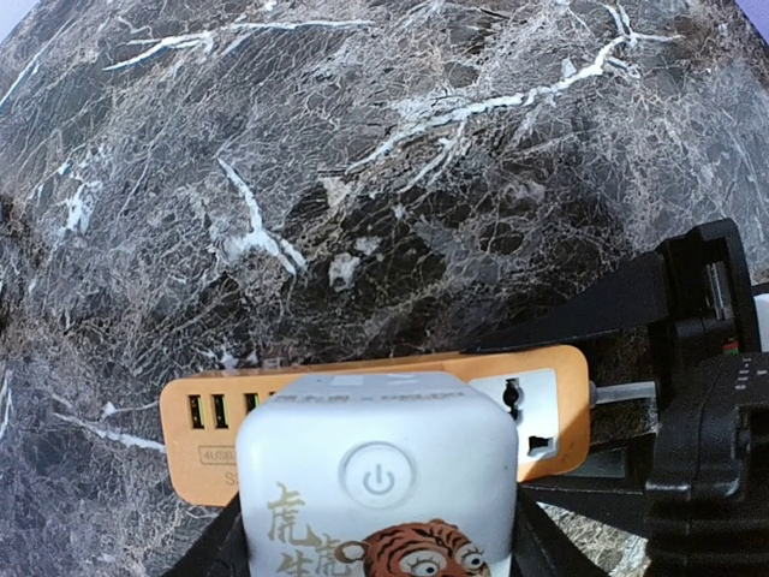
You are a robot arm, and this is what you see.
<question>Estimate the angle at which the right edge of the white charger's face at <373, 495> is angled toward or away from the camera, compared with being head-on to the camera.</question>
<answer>1 degree away</answer>
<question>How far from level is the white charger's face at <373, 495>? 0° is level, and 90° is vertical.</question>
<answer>5 degrees</answer>
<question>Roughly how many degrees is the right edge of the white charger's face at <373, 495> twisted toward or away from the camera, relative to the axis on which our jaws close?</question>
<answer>2 degrees away</answer>
